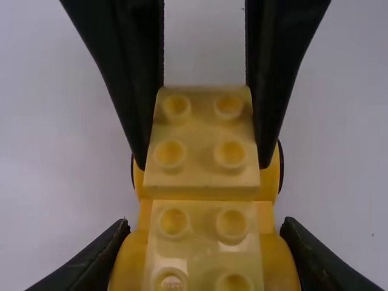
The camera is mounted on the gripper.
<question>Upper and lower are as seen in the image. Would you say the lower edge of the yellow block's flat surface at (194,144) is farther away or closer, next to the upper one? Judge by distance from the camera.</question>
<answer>closer</answer>
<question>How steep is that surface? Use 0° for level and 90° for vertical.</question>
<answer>7 deg</answer>
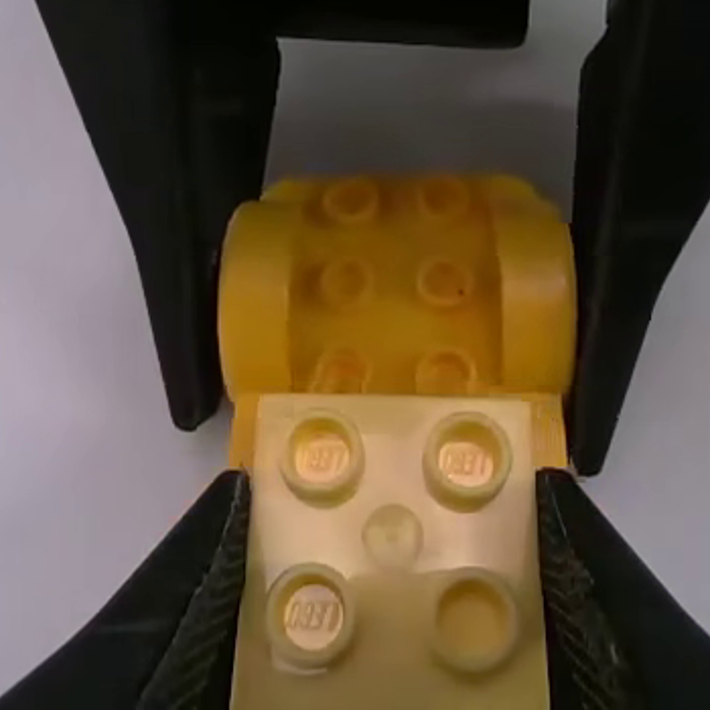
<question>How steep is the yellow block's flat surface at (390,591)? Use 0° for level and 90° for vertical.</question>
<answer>4 deg</answer>
